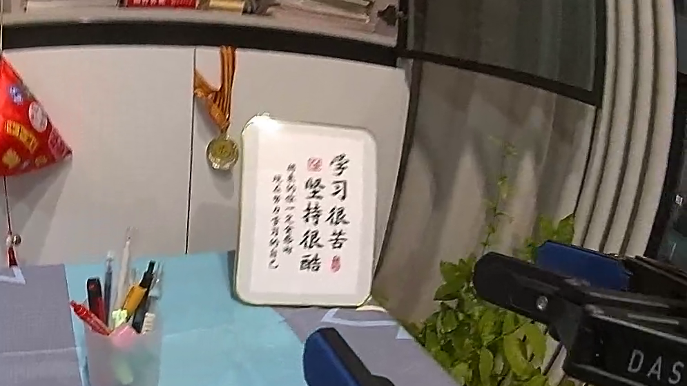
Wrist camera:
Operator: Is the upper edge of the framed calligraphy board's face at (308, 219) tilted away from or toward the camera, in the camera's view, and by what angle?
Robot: Away by 2°.
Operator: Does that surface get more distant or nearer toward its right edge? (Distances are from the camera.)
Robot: More distant.
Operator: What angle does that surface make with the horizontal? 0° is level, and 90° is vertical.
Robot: 65°.
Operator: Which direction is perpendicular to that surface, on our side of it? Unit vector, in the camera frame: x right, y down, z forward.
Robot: (0.35, -0.09, -0.93)
